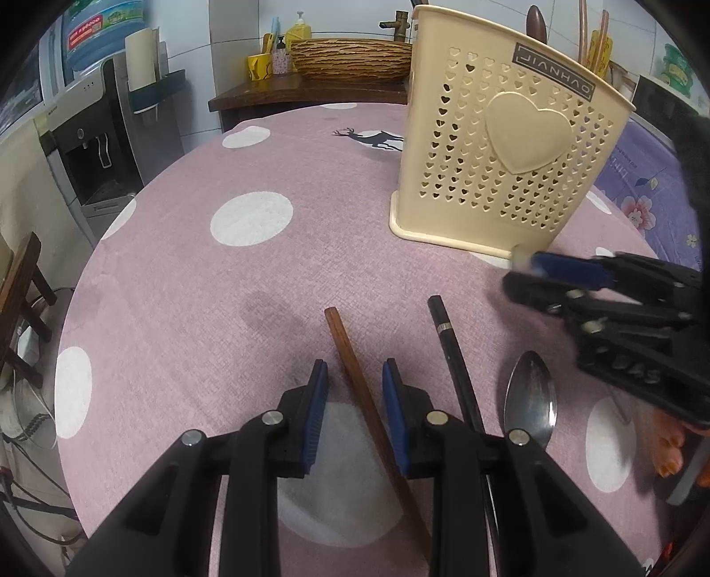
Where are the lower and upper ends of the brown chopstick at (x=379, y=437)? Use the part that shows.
(x=434, y=560) and (x=328, y=307)

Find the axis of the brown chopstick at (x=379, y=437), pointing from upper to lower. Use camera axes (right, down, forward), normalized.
x=0.35, y=0.77, z=-0.54

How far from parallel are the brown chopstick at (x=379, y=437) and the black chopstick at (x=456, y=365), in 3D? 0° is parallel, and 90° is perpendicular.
10 degrees.

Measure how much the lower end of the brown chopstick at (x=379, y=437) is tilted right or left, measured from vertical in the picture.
23 degrees right.

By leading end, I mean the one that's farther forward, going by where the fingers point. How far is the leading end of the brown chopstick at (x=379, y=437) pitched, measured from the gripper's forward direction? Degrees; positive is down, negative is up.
-42

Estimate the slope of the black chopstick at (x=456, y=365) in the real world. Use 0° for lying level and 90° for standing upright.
2 degrees.

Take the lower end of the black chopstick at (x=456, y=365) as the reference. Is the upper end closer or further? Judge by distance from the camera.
Further.

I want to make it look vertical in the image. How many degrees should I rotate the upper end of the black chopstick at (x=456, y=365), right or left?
Turn it 18 degrees right.

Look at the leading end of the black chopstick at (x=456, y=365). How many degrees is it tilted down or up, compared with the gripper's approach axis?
41 degrees up.

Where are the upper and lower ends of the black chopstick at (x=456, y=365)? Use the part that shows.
(x=432, y=295) and (x=477, y=435)

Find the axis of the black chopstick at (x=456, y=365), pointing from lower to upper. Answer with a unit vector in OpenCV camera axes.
x=-0.18, y=-0.80, z=0.57

